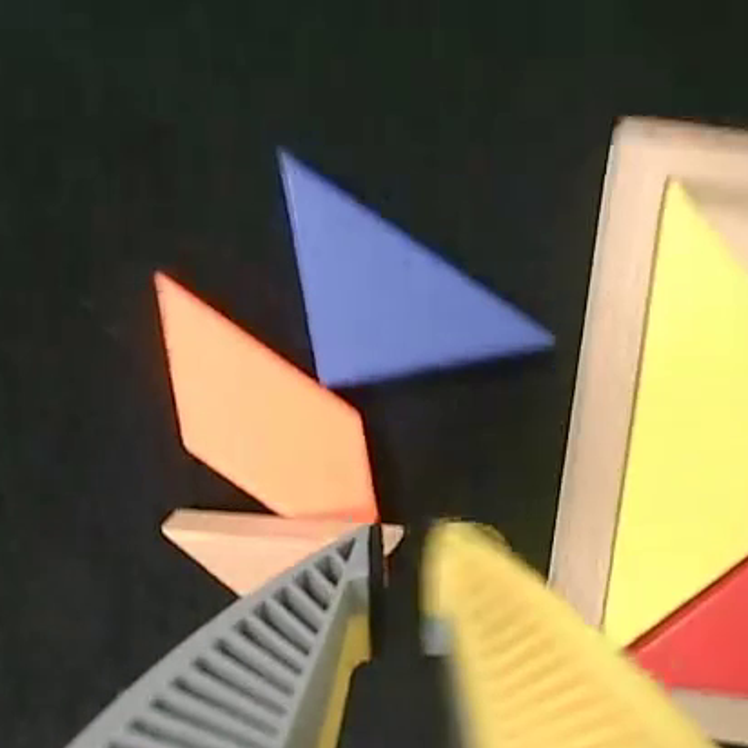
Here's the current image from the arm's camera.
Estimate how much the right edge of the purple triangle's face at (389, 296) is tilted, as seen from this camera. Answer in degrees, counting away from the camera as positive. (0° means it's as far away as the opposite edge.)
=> -2
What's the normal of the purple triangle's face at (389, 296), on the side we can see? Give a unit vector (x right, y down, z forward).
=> [-0.05, -0.04, -1.00]
